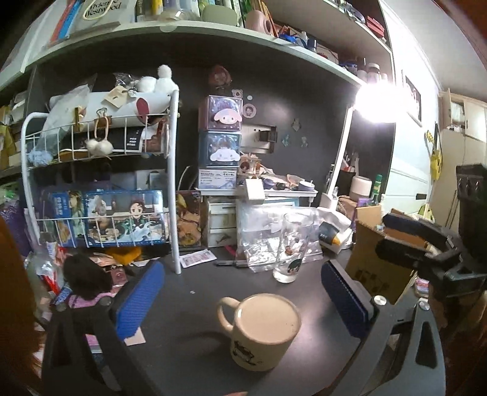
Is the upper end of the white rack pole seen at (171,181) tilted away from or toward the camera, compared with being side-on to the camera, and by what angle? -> 17° toward the camera
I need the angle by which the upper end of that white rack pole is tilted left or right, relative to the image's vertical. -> 1° left
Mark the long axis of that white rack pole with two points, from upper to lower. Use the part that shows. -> (176,90) and (178,274)
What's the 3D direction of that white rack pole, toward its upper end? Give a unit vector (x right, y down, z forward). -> (0.09, -0.95, -0.31)
